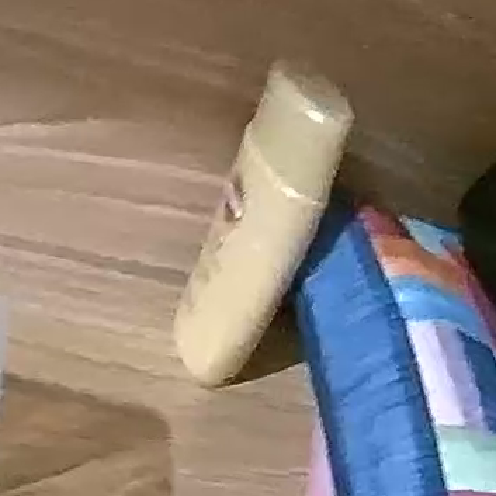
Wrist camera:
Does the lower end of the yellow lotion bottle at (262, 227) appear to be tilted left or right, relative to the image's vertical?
Left
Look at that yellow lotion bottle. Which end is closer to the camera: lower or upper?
Upper
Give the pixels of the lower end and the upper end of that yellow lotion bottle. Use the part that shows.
(196, 379) and (314, 71)
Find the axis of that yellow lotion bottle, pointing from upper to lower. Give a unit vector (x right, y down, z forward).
[-0.36, 0.79, 0.50]
